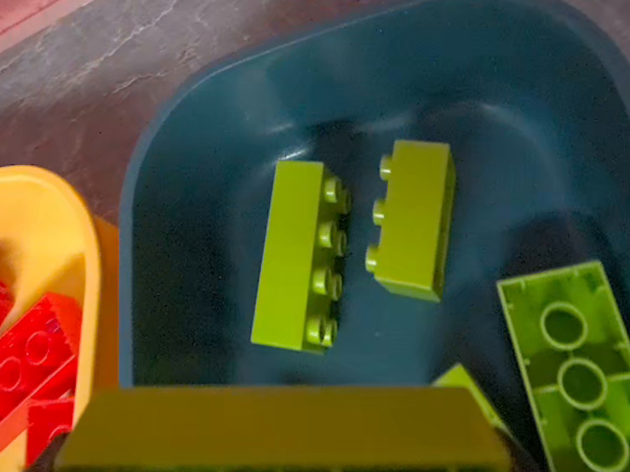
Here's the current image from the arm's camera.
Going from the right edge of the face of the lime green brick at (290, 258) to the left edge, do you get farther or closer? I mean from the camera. Farther
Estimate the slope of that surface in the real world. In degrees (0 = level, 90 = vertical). 1 degree
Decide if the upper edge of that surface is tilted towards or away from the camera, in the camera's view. Away
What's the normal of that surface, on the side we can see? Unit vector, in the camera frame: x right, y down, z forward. x=-0.27, y=-0.21, z=-0.94
